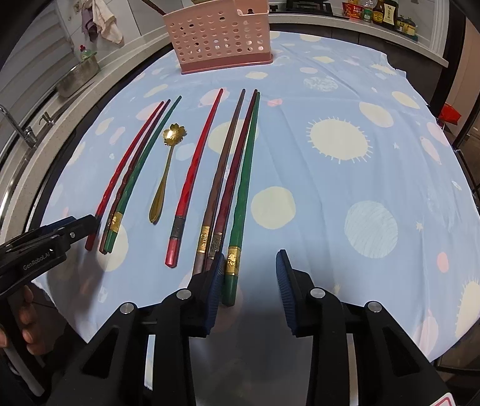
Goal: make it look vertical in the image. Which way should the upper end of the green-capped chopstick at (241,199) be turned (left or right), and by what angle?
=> turn it left by 9 deg
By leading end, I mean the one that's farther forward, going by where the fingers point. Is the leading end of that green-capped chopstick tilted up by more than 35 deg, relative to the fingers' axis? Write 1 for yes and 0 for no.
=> 1
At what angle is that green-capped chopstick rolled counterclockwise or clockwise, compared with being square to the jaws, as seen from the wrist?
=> clockwise by 8 deg
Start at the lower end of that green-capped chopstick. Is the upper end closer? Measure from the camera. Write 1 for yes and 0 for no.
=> 0
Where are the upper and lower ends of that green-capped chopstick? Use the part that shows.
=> (258,92) and (227,306)
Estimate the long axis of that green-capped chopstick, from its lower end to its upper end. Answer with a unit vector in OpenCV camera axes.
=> (0.13, -0.87, 0.48)
